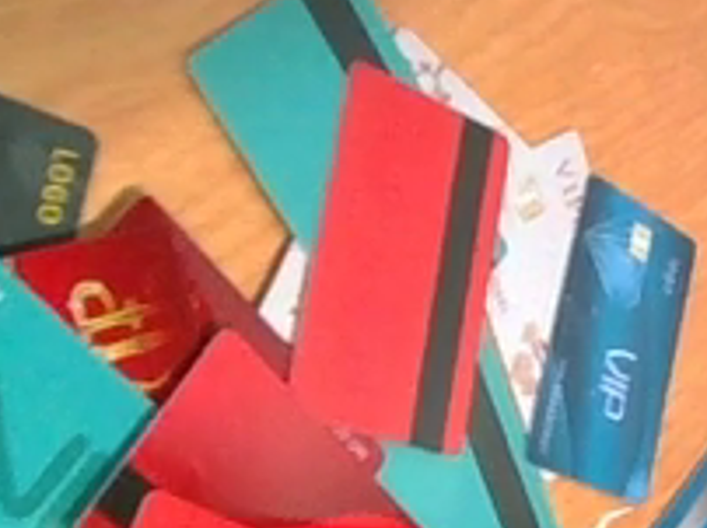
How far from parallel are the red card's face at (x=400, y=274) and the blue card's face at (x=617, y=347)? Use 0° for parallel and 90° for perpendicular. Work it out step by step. Normal (right, down, forward): [0.63, -0.07, -0.77]
Other normal: [0.64, -0.05, -0.77]
Result: 2°
